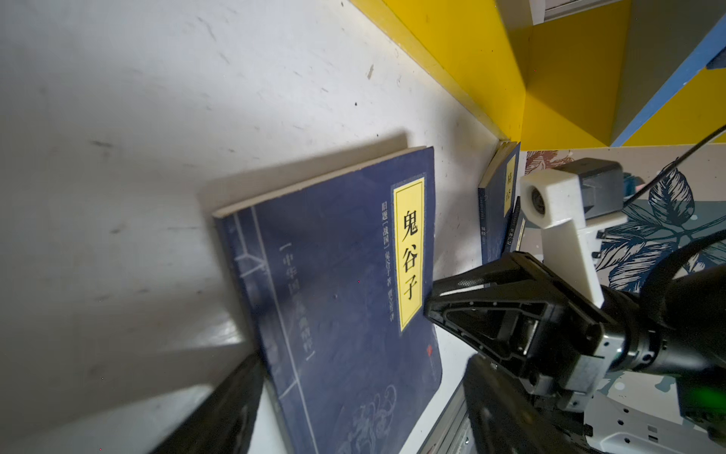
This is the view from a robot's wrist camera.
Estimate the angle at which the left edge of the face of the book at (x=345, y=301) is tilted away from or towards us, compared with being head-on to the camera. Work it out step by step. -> Normal (right, down, forward): (0.76, 0.16, -0.64)
Result: towards by 49 deg
